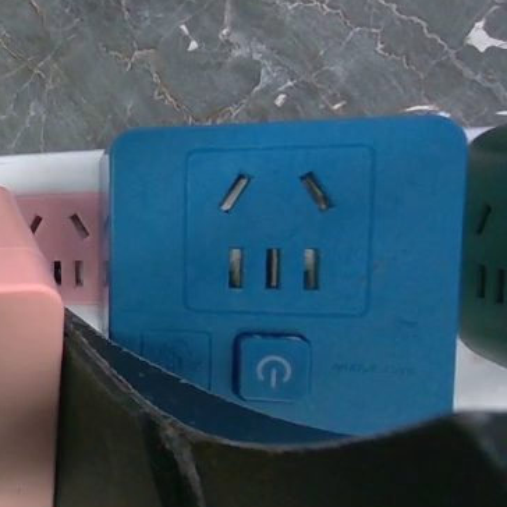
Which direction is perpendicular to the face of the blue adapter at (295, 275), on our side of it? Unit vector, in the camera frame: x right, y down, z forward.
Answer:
x=0.24, y=0.11, z=-0.96
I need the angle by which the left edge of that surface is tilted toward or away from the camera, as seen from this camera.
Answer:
17 deg toward.
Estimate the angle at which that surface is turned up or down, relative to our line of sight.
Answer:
9 deg down.
